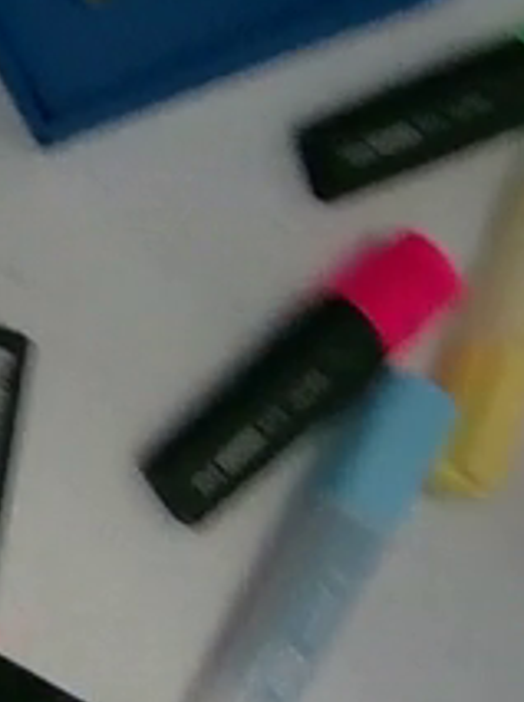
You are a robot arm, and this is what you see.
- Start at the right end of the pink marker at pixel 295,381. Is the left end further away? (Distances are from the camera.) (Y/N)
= N
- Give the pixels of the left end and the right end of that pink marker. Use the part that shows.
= 162,503 and 440,248
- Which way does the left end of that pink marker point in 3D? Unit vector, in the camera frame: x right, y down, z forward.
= [-0.61, 0.61, -0.51]
